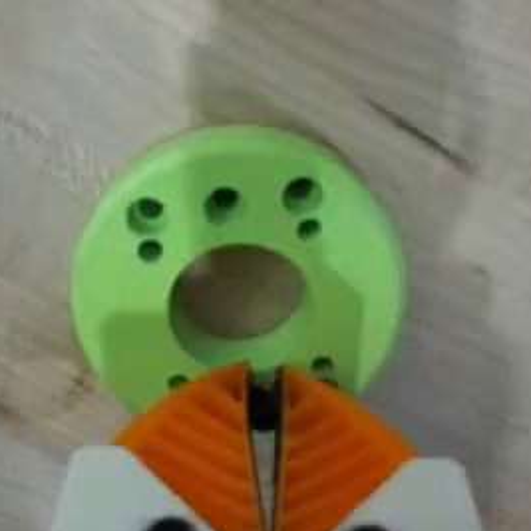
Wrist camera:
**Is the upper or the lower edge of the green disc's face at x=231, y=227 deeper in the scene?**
Lower.

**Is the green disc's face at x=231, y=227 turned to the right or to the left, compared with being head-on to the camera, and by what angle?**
0 degrees.

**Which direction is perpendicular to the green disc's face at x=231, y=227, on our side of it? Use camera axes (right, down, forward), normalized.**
x=0.05, y=0.39, z=-0.92

